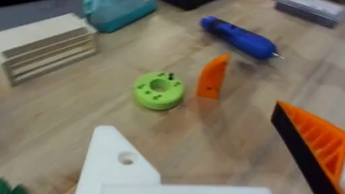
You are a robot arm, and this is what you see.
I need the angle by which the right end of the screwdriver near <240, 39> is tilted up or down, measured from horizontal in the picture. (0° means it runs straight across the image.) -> 26 deg down.
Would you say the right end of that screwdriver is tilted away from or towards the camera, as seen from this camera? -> Towards the camera.
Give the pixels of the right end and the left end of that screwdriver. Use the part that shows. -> <282, 59> and <201, 19>
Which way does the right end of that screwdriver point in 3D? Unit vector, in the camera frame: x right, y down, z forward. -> x=0.66, y=0.53, z=-0.53
